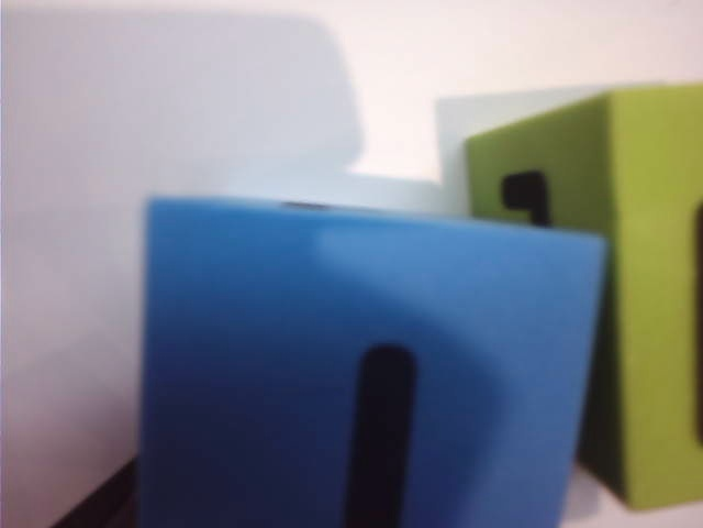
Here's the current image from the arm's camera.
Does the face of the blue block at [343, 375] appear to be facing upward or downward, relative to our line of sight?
downward
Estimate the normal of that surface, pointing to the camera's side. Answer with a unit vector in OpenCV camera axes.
[0.12, 0.13, -0.98]
